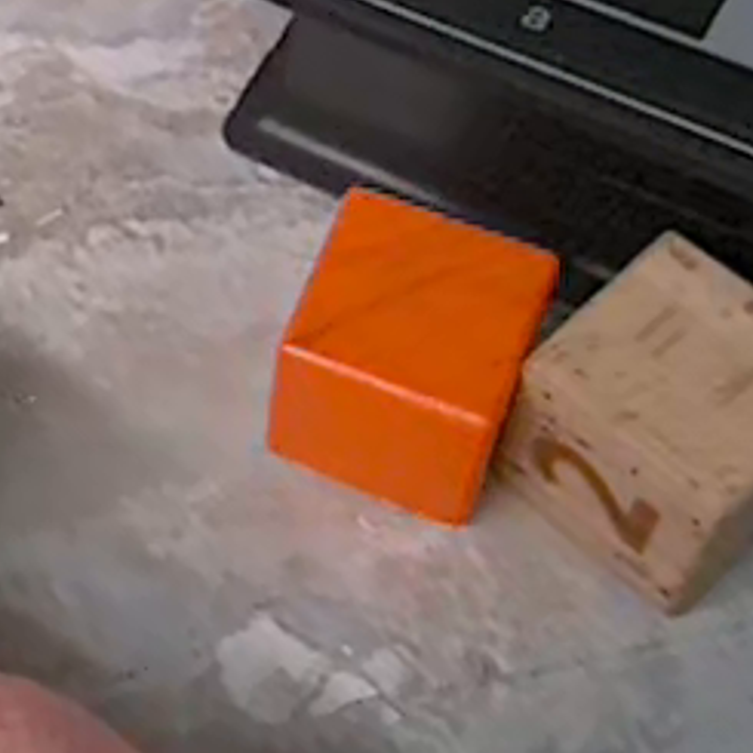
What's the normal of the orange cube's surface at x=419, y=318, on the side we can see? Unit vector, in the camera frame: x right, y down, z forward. x=0.04, y=-0.45, z=-0.89
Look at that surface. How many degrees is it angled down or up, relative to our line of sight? 28° up
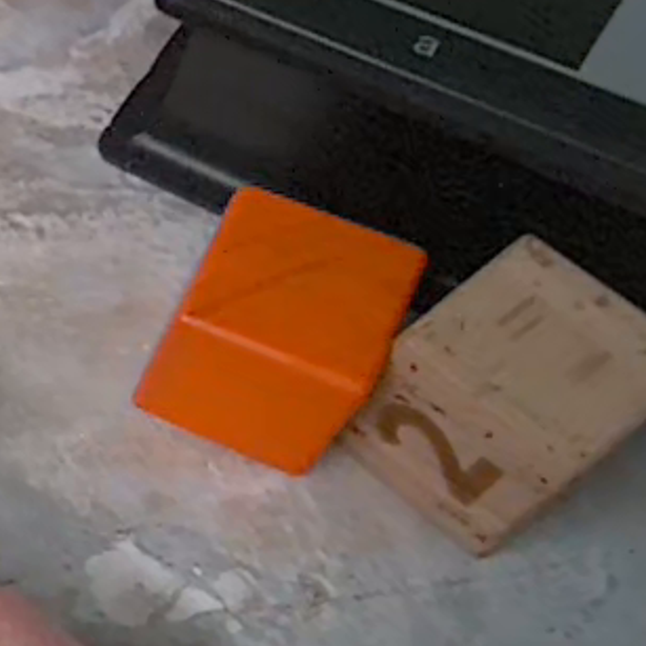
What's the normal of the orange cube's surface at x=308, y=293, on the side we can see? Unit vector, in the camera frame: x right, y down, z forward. x=0.30, y=-0.48, z=-0.83
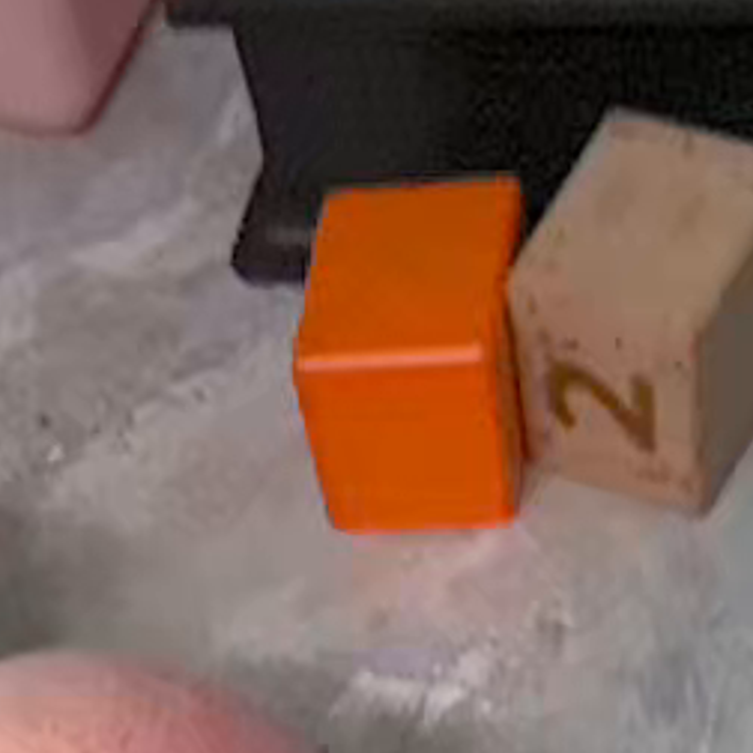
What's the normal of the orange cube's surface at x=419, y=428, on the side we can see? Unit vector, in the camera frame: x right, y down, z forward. x=-0.15, y=0.64, z=-0.76
